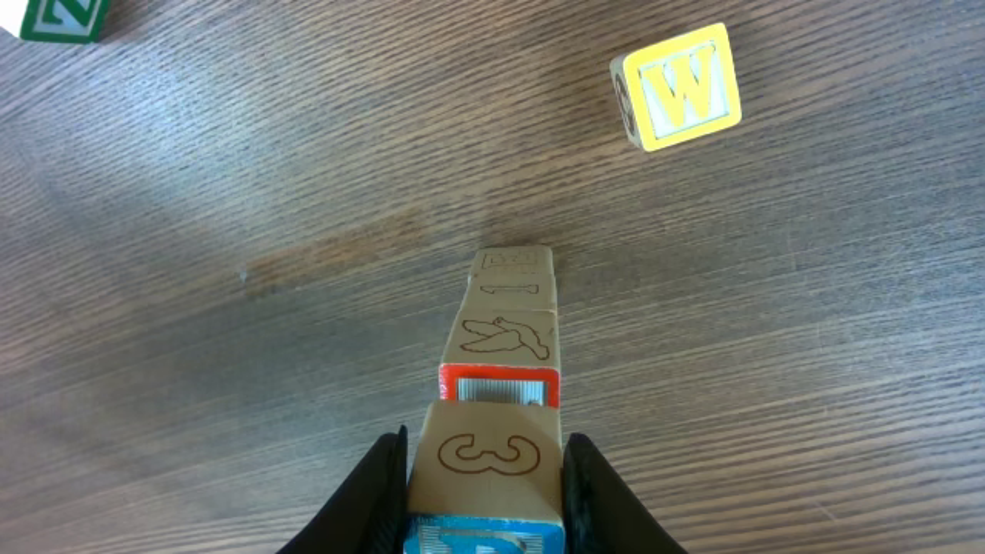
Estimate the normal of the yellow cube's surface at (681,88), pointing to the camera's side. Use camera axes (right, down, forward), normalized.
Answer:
[-0.09, 0.37, -0.92]
